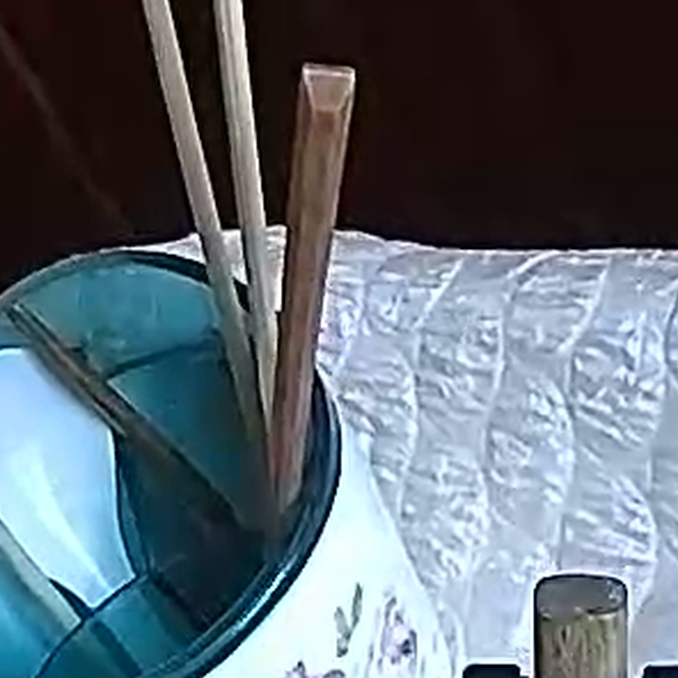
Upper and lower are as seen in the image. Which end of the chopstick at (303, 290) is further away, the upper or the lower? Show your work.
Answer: Ends: lower (283, 516); upper (328, 65)
Axis, upper to lower (right, down, forward): x=-0.10, y=0.87, z=0.49
Result: Lower
